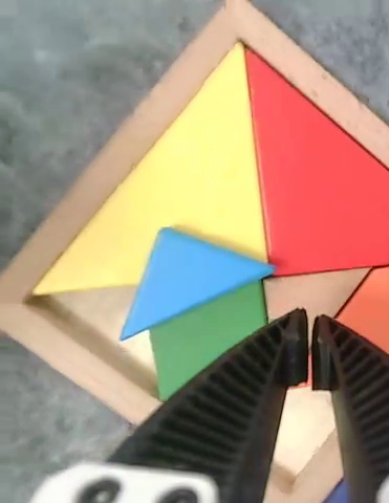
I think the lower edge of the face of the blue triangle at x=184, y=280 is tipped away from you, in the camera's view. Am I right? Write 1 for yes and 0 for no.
1
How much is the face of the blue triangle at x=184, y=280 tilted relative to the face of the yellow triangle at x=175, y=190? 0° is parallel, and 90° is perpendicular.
5°
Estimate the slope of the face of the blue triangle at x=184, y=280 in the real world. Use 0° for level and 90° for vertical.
5°
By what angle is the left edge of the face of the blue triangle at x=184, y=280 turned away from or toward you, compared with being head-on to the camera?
16° away from me
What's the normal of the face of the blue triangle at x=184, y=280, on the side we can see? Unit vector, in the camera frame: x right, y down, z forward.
[-0.25, 0.08, -0.96]
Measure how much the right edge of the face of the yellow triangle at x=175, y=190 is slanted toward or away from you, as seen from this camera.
12° toward me
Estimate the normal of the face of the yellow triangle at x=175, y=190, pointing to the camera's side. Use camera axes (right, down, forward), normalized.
[-0.17, 0.08, -0.98]
